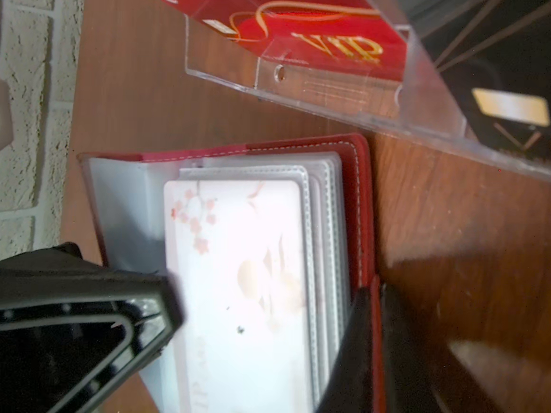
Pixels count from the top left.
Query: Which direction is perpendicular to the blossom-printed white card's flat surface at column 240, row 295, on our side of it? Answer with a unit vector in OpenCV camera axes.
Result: x=-0.62, y=0.24, z=-0.75
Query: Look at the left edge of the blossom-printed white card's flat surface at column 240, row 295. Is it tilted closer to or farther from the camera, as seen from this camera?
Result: farther from the camera
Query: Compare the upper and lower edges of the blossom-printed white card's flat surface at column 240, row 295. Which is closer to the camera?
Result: the upper edge
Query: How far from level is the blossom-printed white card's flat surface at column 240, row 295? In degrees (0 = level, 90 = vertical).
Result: 17 deg
